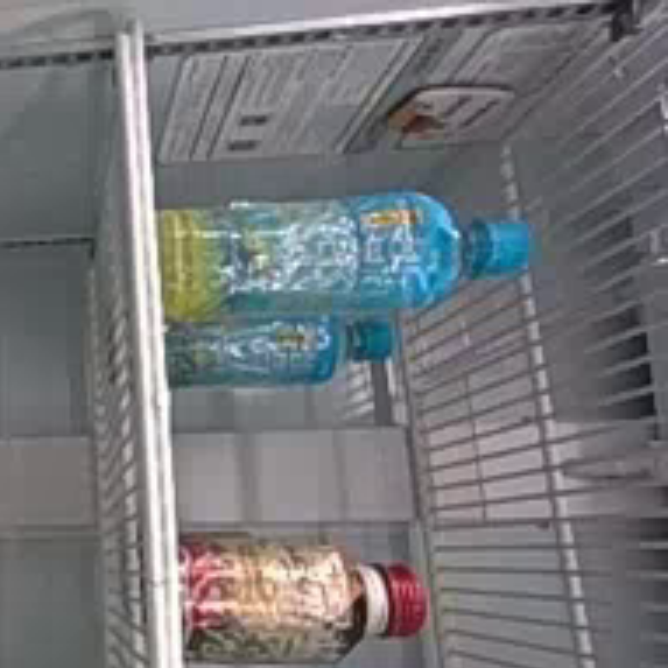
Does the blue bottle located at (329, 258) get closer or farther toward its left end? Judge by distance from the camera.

Closer

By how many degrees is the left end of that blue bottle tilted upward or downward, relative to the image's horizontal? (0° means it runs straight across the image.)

3° down

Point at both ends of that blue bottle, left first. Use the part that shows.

(163, 265) and (528, 249)

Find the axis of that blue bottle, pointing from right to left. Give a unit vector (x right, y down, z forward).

(-0.92, 0.02, -0.38)

